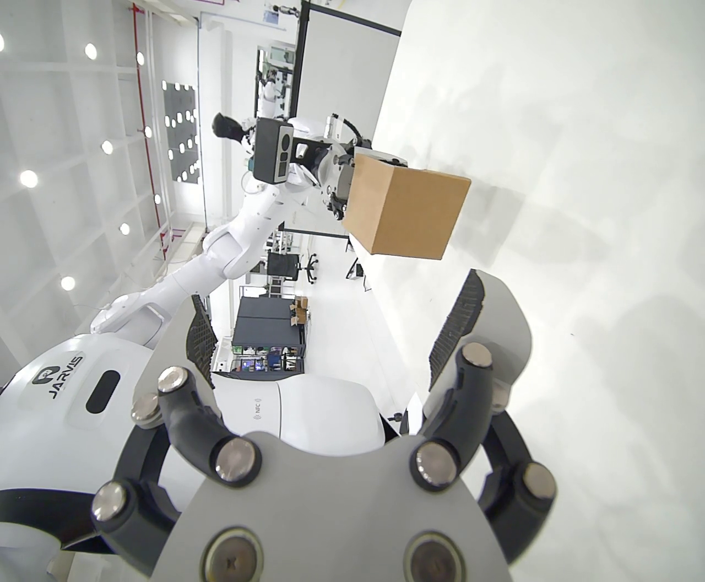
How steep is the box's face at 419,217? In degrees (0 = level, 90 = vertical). 88 deg
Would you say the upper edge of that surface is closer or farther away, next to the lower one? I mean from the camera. closer
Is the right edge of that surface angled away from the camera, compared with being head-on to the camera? yes
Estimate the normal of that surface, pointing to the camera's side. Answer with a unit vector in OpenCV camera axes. [0.19, 0.54, -0.82]
